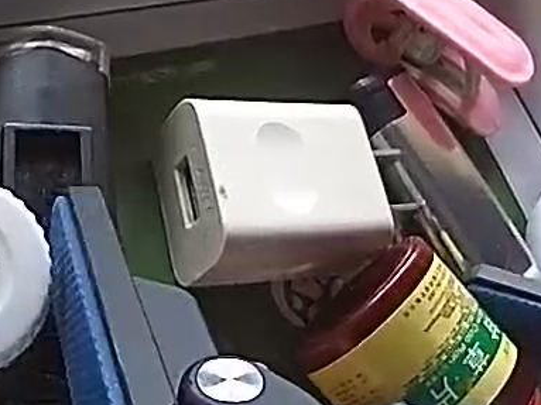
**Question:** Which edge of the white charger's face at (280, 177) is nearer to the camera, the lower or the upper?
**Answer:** The lower edge

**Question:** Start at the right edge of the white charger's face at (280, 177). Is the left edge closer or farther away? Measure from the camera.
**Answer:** Closer

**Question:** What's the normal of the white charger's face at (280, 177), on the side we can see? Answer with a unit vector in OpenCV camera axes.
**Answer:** [0.50, -0.45, -0.74]

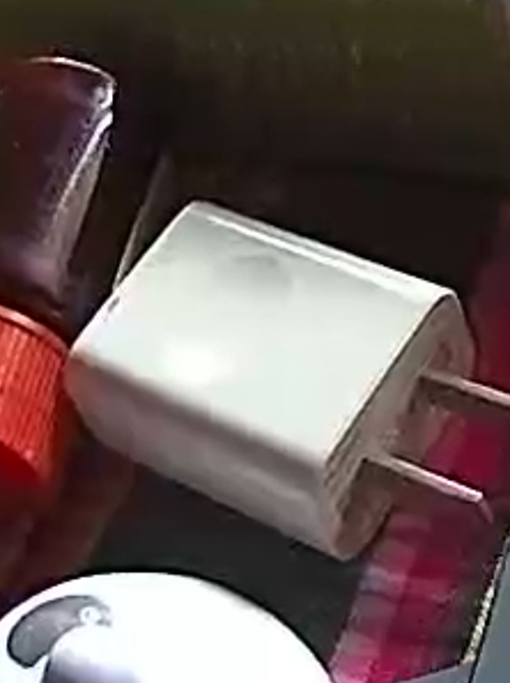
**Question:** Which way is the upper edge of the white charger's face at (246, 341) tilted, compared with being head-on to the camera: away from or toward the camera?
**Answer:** Away from the camera

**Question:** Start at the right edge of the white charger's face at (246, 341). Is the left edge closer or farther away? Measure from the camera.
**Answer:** Farther away

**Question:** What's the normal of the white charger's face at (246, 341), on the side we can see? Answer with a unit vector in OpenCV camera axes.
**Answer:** [-0.28, -0.59, -0.76]

